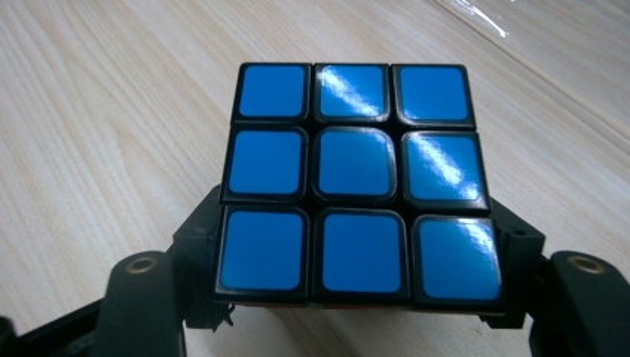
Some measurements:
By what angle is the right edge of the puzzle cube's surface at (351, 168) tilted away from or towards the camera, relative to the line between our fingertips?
1° towards the camera
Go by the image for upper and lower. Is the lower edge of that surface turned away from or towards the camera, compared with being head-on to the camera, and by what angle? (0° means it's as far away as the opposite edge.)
21° towards the camera
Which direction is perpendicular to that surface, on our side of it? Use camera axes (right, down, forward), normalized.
(-0.01, -0.34, -0.94)
